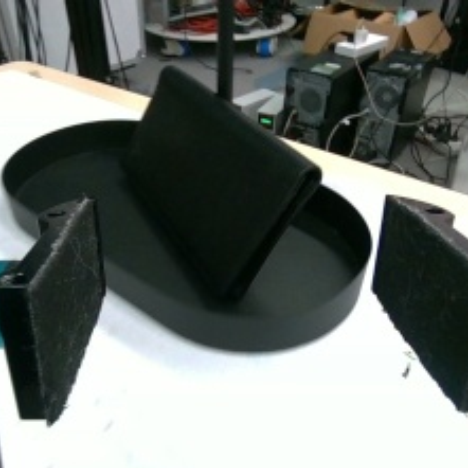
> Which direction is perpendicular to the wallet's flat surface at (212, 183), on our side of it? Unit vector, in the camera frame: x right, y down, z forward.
x=-0.71, y=-0.18, z=-0.68
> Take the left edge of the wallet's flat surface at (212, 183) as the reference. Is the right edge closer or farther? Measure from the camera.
closer
